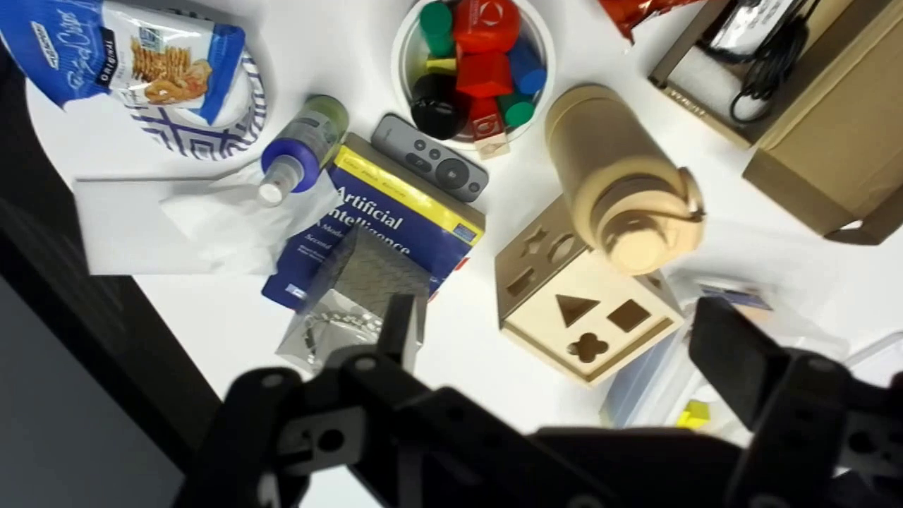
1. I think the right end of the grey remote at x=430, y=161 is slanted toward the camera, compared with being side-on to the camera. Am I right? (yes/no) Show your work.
Ends: right x=481, y=193; left x=376, y=127
Axis, left to right (right, down, forward): [0.84, 0.48, 0.27]
Result: No.
